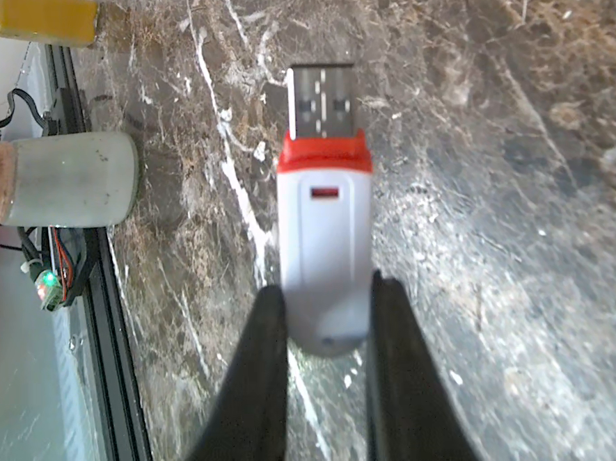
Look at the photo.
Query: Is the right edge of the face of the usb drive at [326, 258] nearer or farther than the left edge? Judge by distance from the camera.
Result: Nearer.
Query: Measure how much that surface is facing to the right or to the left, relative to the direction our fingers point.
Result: Left by 7 deg.
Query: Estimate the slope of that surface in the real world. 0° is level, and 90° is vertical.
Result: 45 deg.
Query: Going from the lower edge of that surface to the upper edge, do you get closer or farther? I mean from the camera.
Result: Closer.
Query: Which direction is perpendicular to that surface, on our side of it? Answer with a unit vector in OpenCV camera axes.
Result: (-0.16, 0.53, -0.83)
